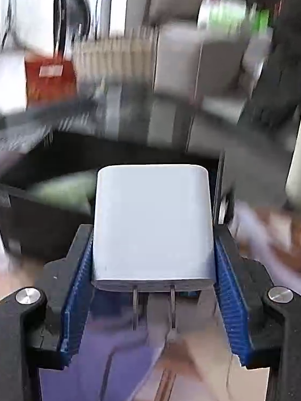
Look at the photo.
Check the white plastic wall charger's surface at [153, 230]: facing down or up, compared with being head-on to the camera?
up
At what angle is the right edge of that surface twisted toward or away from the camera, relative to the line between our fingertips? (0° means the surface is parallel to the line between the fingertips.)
3 deg toward
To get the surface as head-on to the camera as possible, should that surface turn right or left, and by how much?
turn it 3 deg right
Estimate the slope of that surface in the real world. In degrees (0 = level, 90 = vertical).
30 deg
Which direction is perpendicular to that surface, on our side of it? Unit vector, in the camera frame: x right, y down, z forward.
(-0.06, -0.42, -0.90)
